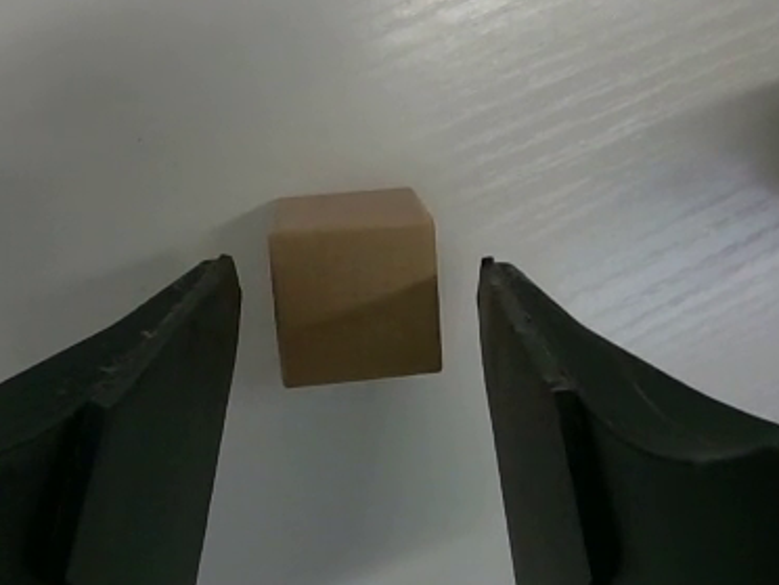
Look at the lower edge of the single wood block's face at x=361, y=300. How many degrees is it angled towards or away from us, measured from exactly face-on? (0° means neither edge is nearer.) Away by 18 degrees.
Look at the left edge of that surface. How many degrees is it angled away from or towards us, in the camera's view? Towards by 4 degrees.
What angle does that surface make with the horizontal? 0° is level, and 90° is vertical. 0 degrees.
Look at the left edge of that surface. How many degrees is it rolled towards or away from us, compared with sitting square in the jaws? Towards by 5 degrees.
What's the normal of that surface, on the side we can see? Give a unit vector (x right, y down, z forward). x=0.09, y=0.30, z=-0.95
